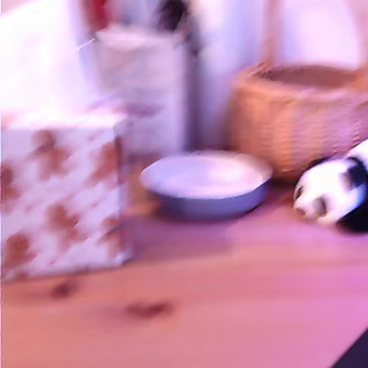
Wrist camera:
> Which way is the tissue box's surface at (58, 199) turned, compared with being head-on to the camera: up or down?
Down
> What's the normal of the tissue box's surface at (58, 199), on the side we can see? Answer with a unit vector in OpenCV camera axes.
(0.17, 0.38, -0.91)
